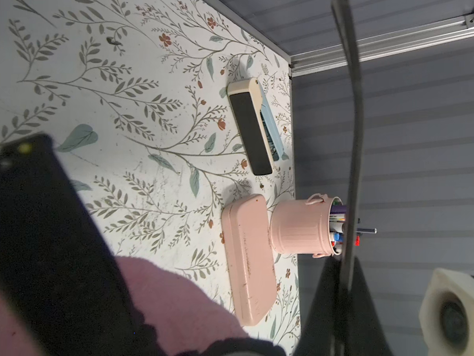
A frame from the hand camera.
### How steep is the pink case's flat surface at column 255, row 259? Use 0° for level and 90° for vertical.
3 deg

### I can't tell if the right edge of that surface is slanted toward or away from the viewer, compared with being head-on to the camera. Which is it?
away

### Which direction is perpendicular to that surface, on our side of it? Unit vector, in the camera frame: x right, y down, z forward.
(0.73, -0.03, -0.68)

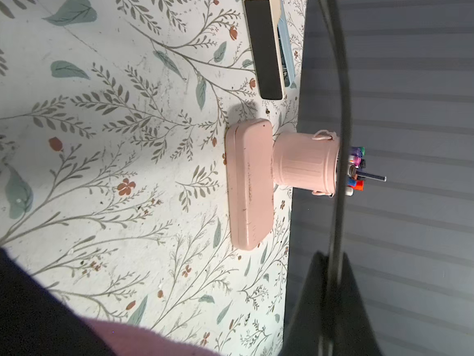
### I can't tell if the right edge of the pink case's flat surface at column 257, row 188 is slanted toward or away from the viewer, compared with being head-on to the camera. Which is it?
away

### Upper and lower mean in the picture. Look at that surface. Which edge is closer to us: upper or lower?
the upper edge

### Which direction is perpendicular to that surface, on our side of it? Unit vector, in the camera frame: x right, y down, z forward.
(0.77, 0.19, -0.61)

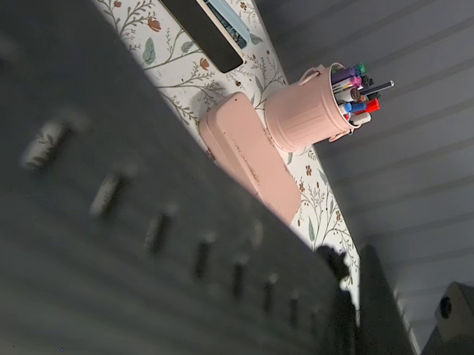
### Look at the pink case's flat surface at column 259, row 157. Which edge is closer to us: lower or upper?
the lower edge

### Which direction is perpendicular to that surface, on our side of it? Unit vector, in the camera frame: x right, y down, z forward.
(0.69, -0.21, -0.70)

